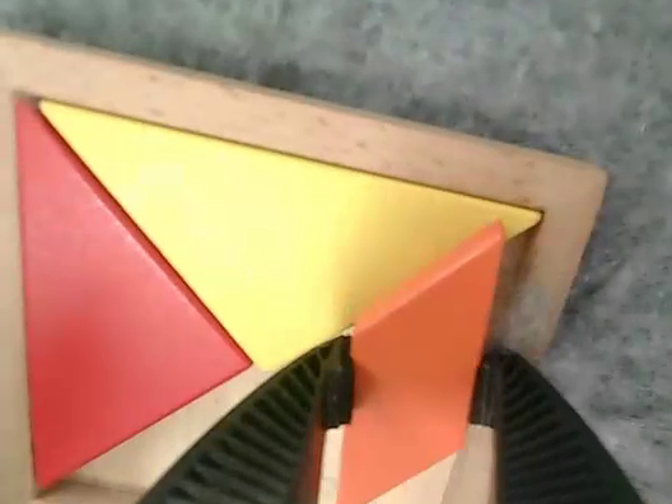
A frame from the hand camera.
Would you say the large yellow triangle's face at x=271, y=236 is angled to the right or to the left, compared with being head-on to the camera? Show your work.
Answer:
Normal (right, down, forward): (-0.16, 0.38, -0.91)
Result: left
